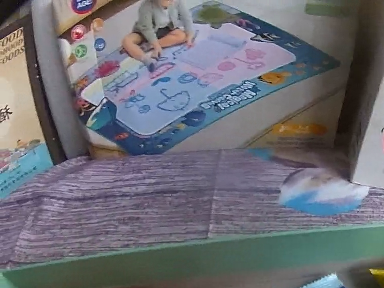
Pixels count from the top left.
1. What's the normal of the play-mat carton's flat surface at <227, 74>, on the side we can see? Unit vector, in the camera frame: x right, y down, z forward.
x=-0.14, y=0.56, z=-0.82
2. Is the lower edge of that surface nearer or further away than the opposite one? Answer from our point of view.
further away
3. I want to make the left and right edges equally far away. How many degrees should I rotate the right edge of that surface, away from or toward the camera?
turn it away from the camera by 5 degrees
